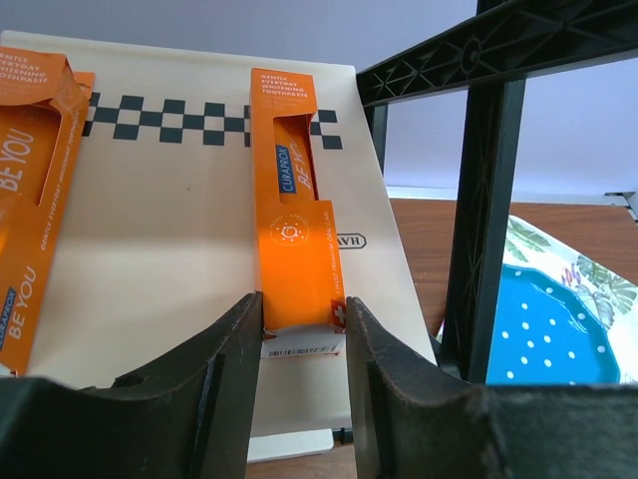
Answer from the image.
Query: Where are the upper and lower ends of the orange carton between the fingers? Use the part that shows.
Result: (x=274, y=67) and (x=312, y=355)
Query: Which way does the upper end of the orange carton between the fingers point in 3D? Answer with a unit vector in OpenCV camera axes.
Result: x=-0.14, y=-0.81, z=0.57
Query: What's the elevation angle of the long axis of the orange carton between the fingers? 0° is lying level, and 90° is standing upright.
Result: 3 deg
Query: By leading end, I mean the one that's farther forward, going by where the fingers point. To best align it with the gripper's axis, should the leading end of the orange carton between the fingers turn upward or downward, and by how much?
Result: turn it 7 deg downward
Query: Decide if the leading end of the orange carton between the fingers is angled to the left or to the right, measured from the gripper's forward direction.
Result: to the left
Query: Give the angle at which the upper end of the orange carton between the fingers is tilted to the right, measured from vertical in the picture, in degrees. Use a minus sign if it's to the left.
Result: -7
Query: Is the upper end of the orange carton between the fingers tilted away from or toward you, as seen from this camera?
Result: away from me
